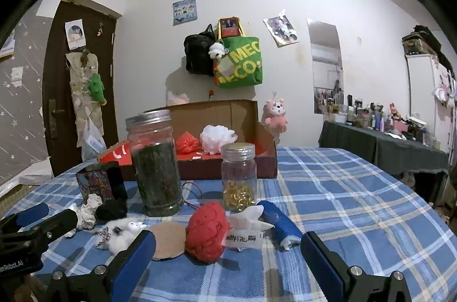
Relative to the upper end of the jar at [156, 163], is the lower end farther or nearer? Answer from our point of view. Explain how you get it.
Ends: lower [167, 216]; upper [149, 111]
Axis, upper to lower (right, down, forward): [0.04, 0.97, 0.23]
Result: Farther

